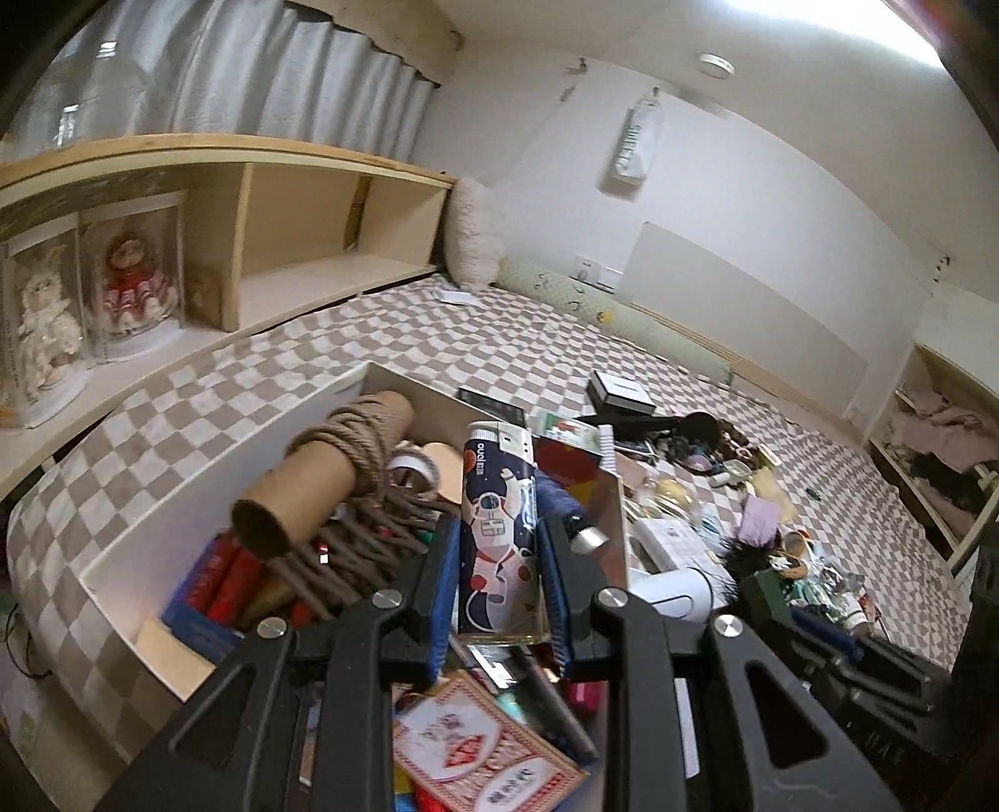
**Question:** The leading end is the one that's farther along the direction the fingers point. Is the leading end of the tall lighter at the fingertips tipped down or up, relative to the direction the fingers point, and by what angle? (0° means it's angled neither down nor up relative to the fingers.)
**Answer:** 32 degrees up

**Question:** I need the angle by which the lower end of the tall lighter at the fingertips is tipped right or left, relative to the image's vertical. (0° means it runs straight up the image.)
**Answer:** 2 degrees left

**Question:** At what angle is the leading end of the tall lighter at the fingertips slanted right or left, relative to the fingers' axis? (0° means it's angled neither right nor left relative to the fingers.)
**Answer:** 3 degrees right

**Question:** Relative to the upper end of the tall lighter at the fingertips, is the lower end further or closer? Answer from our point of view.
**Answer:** Closer

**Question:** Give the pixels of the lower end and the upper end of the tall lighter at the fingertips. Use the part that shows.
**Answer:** x=495, y=635 and x=504, y=420

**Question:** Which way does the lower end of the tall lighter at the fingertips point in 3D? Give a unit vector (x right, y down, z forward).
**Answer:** x=-0.04, y=0.70, z=-0.71

